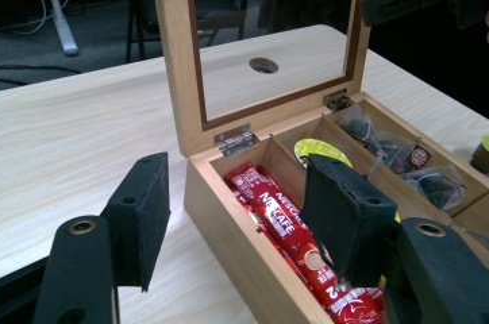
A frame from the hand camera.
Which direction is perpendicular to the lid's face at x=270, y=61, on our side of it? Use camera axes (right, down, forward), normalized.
x=0.62, y=0.27, z=-0.73
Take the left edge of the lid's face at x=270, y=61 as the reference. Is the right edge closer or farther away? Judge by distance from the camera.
farther away
